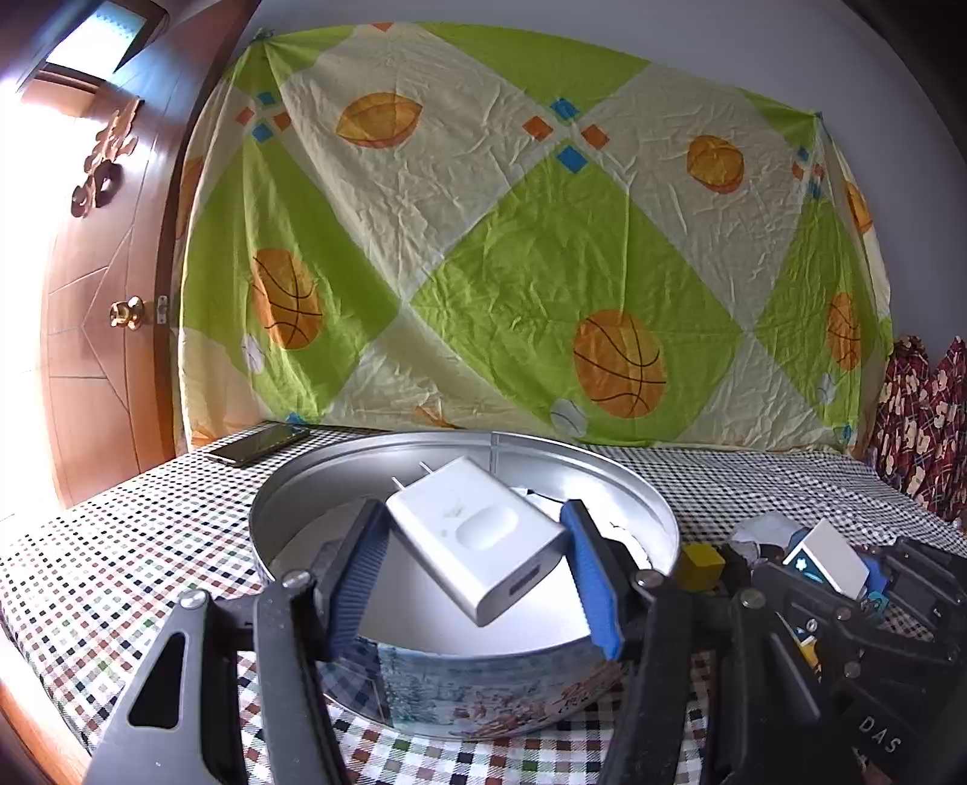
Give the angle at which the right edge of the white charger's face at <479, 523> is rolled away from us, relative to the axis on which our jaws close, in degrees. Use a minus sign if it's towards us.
-4

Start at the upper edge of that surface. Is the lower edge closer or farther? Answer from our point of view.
closer

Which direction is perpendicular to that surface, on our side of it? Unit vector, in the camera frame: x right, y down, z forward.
x=-0.04, y=-0.84, z=-0.55

